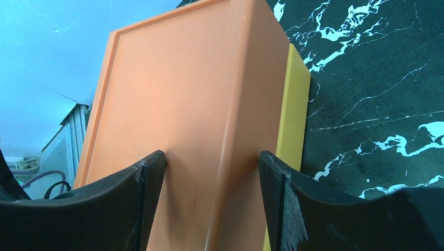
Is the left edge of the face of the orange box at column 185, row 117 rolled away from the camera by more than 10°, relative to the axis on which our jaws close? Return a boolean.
true

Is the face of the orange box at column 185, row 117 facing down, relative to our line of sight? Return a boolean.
false

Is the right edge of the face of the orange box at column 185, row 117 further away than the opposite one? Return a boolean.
false

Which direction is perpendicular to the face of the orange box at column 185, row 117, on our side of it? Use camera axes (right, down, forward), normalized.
x=-0.53, y=-0.20, z=-0.83

